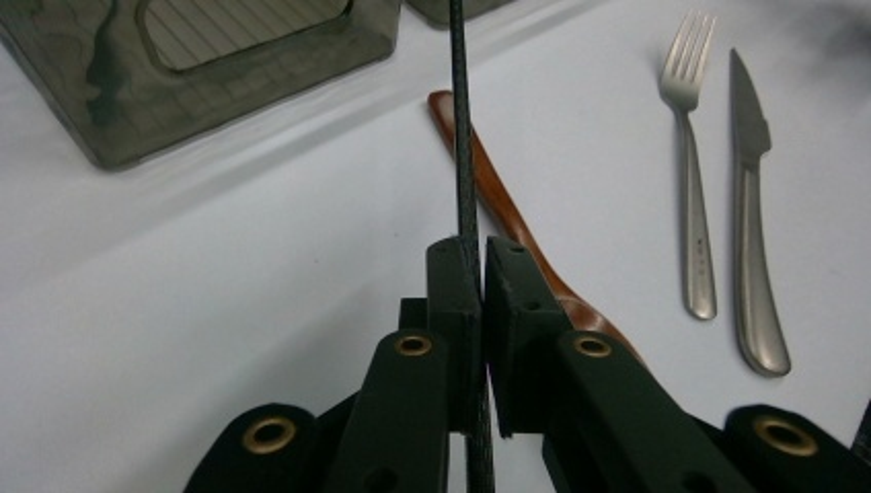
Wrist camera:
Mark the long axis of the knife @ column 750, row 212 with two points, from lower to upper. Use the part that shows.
column 757, row 374 and column 743, row 47
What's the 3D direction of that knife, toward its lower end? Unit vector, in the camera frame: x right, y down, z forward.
x=-0.36, y=0.75, z=-0.55
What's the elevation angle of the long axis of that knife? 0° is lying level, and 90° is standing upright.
1°
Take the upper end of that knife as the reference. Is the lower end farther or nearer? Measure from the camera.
Nearer
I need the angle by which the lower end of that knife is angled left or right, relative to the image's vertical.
2° right
